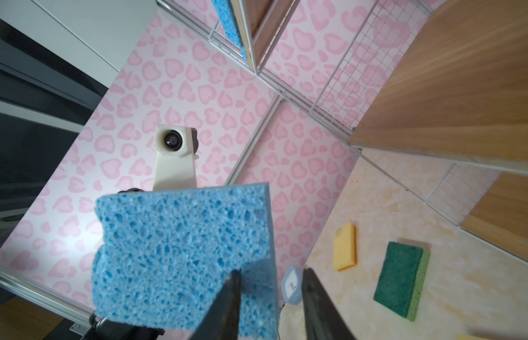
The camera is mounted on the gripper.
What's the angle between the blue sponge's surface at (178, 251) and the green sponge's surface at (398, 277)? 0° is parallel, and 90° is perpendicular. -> 75 degrees
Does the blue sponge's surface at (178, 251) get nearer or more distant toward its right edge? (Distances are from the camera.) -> nearer
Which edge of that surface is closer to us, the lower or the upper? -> upper
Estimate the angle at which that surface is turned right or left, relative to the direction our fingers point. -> left by 15 degrees
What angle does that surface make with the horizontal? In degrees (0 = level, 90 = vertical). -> 74 degrees
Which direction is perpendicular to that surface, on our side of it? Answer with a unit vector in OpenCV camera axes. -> x=-0.27, y=0.07, z=-0.96
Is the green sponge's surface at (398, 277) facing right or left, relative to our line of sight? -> left
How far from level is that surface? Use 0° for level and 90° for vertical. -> 1 degree
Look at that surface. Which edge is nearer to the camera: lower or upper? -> lower
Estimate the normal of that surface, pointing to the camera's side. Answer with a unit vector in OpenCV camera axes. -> x=-0.86, y=-0.51, z=-0.08
